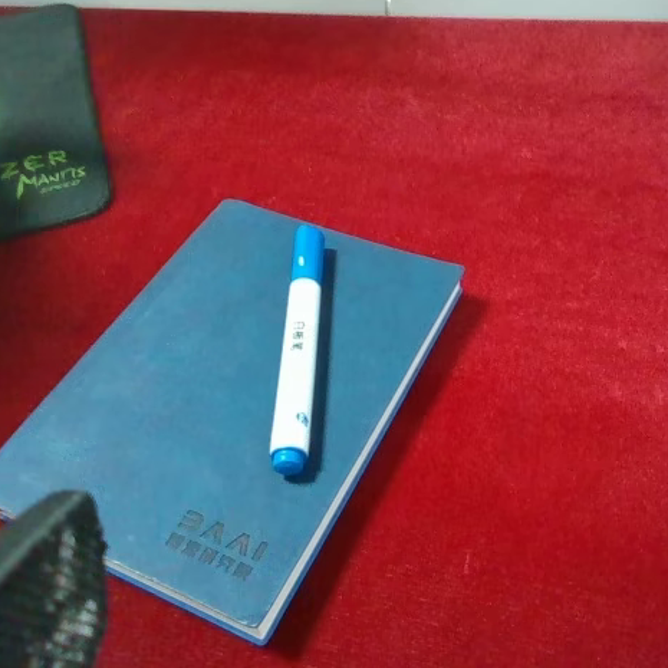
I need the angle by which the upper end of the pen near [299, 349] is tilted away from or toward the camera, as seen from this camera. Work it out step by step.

Ends: upper [311, 226]; lower [286, 475]
Axis, lower to upper (right, down, forward): [0.05, -0.77, 0.63]
Result: 39° away.

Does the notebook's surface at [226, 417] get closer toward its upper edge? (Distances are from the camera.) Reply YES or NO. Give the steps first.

Normal (right, down, forward): [-0.12, -0.64, -0.76]
Result: NO

